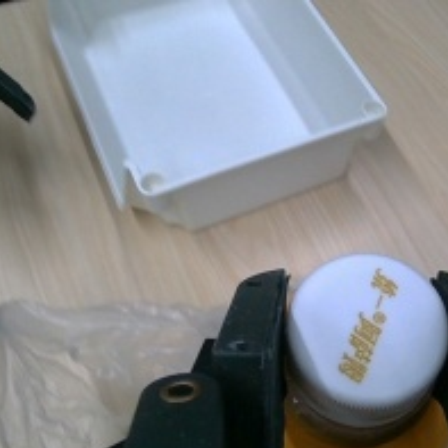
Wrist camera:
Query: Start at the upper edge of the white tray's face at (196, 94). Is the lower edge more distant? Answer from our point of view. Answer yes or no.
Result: no
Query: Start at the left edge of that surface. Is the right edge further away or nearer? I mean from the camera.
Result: nearer
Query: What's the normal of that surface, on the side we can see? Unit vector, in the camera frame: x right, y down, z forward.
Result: (-0.09, -0.53, -0.85)
